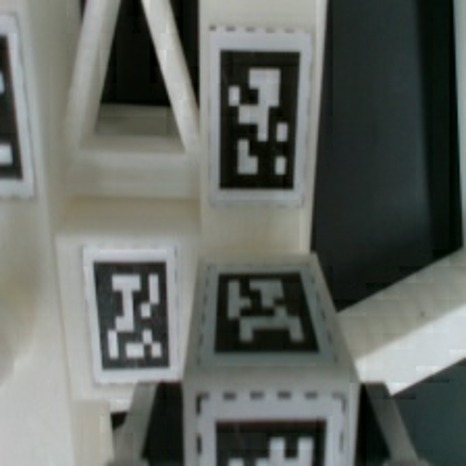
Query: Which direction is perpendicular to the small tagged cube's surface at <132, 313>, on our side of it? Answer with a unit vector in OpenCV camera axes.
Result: (0.04, 0.38, -0.92)
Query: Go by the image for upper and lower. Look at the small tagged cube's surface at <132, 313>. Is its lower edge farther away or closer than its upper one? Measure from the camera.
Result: farther away
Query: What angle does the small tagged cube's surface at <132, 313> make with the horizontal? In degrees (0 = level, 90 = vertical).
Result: 2 degrees
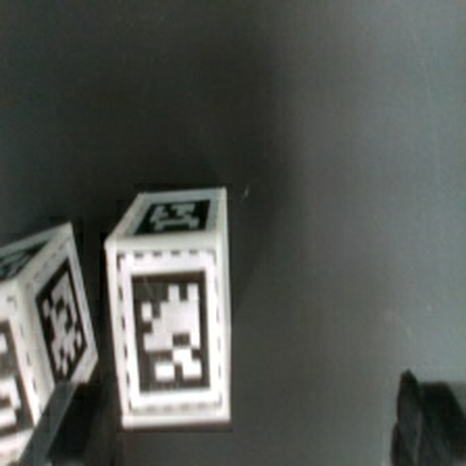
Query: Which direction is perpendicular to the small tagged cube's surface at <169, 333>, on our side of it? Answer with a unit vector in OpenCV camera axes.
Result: (0.00, 0.28, -0.96)
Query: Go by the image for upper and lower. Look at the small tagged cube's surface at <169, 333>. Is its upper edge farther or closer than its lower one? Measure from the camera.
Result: closer
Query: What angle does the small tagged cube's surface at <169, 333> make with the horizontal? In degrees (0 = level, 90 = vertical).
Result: 0 degrees
